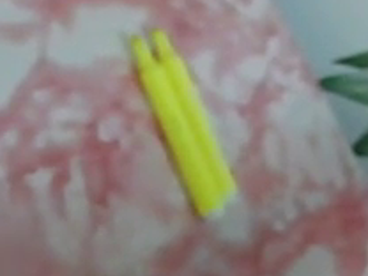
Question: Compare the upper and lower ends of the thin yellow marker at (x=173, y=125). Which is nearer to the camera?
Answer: the lower end

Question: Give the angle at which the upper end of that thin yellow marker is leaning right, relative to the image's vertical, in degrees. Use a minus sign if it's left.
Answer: -24

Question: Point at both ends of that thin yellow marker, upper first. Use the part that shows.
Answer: (x=134, y=38) and (x=212, y=213)

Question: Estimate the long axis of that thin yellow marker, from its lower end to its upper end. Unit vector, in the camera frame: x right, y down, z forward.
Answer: [-0.40, -0.91, 0.13]

